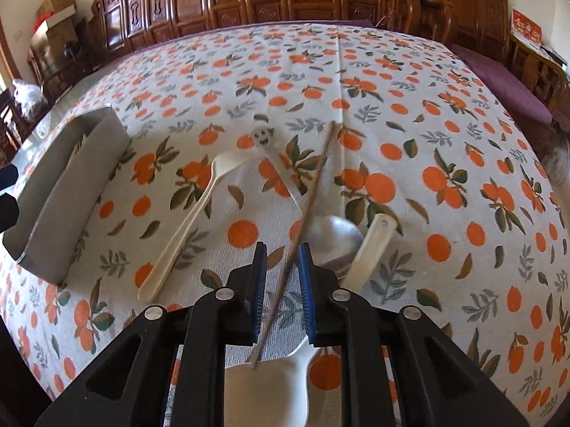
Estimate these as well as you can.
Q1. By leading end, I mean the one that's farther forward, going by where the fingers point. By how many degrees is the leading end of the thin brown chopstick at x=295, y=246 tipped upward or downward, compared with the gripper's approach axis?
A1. 41 degrees up

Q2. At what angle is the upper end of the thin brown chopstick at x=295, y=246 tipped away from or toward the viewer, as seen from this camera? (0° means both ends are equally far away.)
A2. 29 degrees away

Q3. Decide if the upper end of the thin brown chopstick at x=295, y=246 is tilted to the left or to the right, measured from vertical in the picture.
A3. right

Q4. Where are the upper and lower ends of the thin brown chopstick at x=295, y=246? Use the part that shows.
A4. x=333, y=121 and x=251, y=368

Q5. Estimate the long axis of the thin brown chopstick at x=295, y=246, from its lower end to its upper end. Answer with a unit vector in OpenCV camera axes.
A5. x=0.31, y=-0.83, z=0.47

